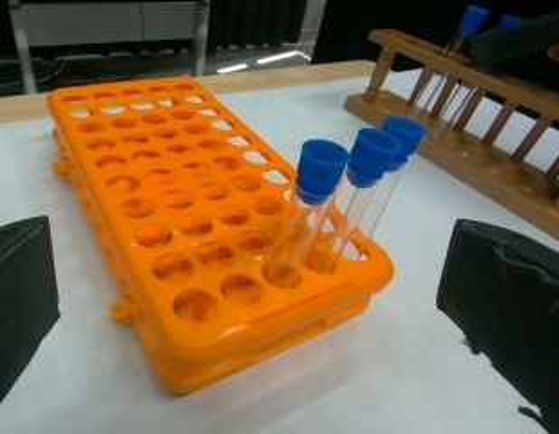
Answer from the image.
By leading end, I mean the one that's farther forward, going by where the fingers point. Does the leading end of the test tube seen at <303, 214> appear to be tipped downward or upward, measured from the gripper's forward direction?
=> Down
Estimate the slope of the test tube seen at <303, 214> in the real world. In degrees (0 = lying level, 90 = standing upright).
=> 84°
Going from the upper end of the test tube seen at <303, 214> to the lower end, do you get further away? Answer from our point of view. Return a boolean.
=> True
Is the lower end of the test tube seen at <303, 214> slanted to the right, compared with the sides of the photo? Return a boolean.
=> False
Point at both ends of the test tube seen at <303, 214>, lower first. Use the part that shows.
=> <277, 286> and <330, 141>
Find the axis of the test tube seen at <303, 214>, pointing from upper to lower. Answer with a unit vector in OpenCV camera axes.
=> [-0.20, 0.67, 0.71]
